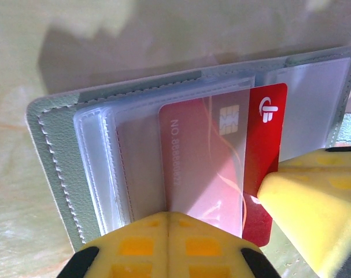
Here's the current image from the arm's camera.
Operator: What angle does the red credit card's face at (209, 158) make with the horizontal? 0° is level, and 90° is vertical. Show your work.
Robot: Normal (right, down, forward): x=0.39, y=0.37, z=-0.84
Up: x=0.49, y=0.38, z=-0.78
Result: 6°
